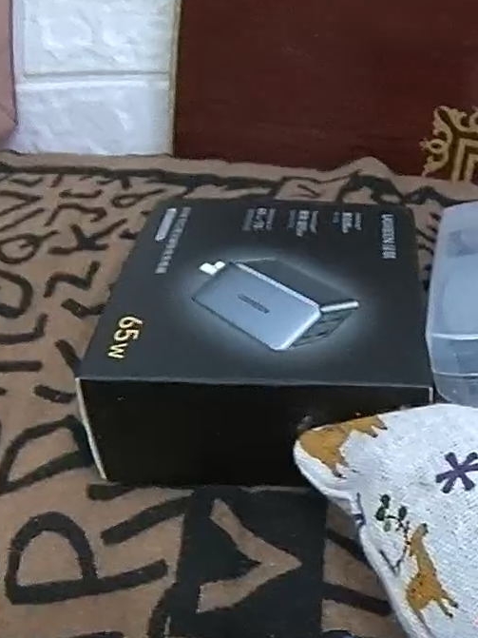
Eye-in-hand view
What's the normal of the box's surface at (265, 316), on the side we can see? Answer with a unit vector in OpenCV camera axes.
[-0.04, -0.78, -0.62]
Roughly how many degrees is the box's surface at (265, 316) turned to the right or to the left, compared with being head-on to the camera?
left by 2 degrees
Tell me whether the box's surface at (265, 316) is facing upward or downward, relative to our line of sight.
up
